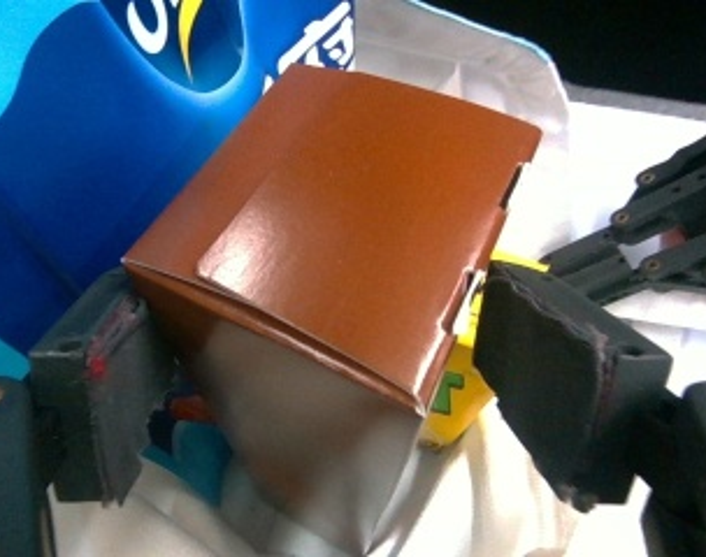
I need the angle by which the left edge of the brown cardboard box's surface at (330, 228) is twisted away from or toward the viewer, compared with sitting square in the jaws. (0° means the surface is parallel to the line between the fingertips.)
4° away from the viewer.
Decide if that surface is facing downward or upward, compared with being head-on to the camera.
Upward.
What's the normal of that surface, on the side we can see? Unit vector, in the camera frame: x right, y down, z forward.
x=0.06, y=-0.50, z=-0.87
